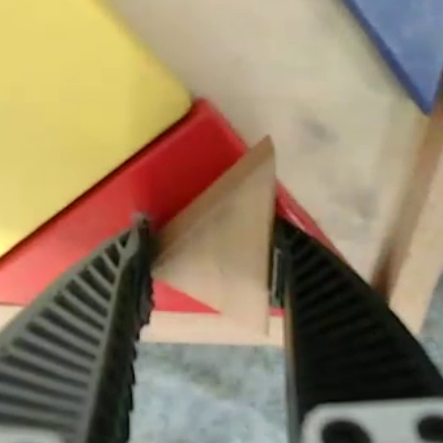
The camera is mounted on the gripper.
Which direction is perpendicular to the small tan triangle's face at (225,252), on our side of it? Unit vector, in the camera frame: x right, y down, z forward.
x=-0.09, y=0.60, z=-0.80
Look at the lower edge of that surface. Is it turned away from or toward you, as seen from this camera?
away
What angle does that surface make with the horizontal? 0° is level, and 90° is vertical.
8°
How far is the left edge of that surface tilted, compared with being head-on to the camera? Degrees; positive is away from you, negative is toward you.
6
